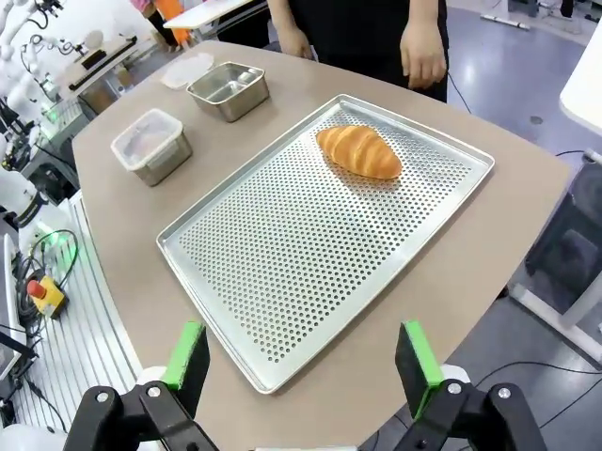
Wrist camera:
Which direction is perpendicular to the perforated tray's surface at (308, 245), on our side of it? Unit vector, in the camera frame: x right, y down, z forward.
(-0.29, -0.58, -0.76)

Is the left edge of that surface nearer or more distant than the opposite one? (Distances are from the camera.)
more distant

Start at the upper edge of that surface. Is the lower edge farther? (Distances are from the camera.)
no

